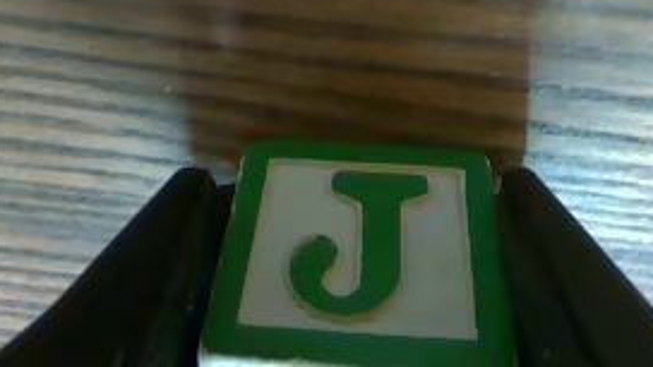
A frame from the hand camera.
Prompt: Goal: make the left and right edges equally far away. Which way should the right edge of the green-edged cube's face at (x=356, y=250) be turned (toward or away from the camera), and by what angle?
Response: Turn it 1° toward the camera

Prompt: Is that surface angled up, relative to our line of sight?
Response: Yes

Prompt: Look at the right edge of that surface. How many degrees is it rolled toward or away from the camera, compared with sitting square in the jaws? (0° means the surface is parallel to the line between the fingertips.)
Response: 1° toward the camera

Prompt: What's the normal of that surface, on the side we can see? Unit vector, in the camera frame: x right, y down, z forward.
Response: x=-0.01, y=-0.63, z=-0.78

